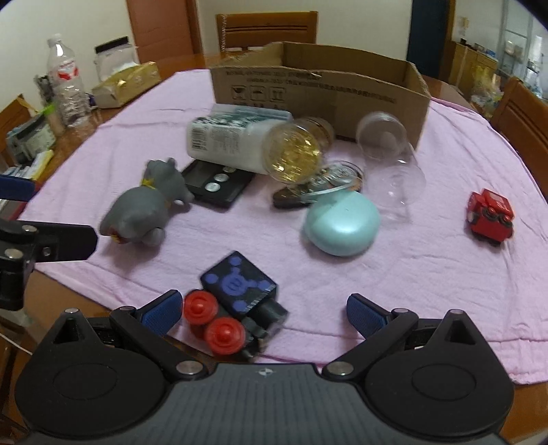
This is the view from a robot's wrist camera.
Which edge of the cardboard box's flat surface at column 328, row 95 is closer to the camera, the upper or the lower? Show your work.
Normal (right, down, forward): (-0.36, 0.70, -0.61)
Result: Upper

